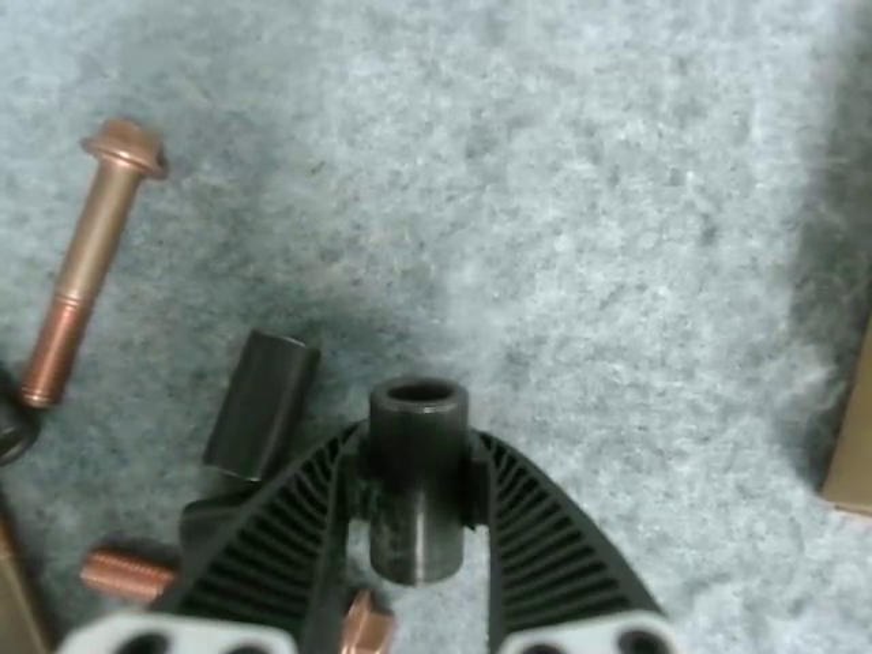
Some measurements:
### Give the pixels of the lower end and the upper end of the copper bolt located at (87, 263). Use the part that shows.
(36, 407) and (136, 124)

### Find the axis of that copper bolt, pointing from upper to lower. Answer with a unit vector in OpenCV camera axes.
[-0.28, 0.96, -0.09]

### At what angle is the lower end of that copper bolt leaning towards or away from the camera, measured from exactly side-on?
2 degrees towards

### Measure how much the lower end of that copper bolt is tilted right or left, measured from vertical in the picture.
19 degrees left

